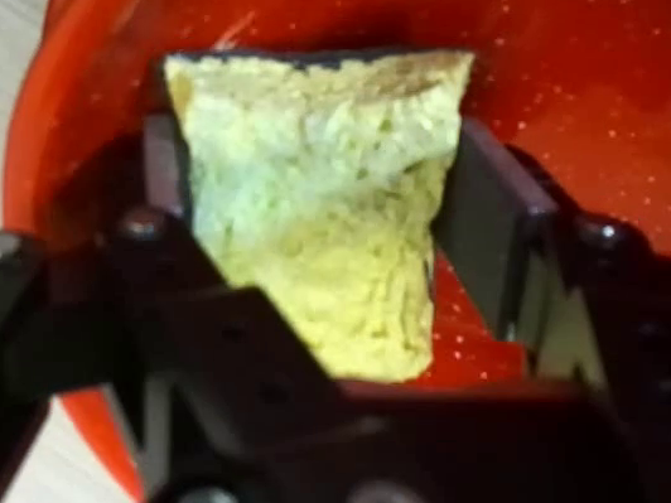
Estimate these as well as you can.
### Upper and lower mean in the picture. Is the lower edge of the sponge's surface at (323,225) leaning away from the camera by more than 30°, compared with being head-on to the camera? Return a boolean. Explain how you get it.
Normal (right, down, forward): [0.22, 0.34, -0.91]
Result: false

